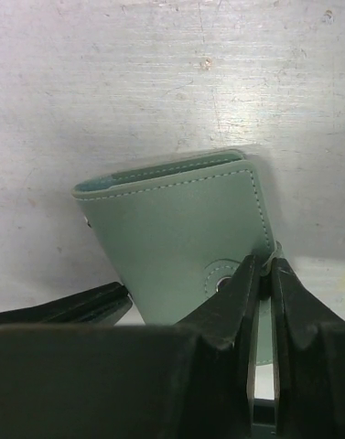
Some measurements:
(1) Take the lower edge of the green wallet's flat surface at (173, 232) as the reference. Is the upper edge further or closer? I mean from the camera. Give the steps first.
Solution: Normal (right, down, forward): [-0.34, 0.47, -0.81]
Result: closer
